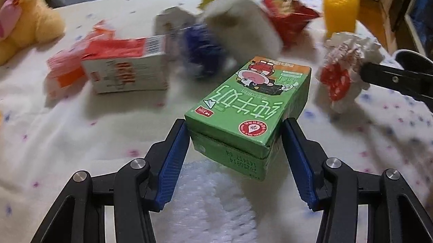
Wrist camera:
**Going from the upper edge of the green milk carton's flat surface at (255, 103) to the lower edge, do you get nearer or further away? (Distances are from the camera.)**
Nearer.

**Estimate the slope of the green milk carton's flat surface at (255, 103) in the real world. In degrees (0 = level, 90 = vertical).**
14°.

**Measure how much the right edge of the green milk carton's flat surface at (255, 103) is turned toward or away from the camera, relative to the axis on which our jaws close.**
2° toward the camera.

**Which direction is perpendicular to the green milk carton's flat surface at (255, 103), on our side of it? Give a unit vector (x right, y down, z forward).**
(-0.07, -0.72, -0.69)

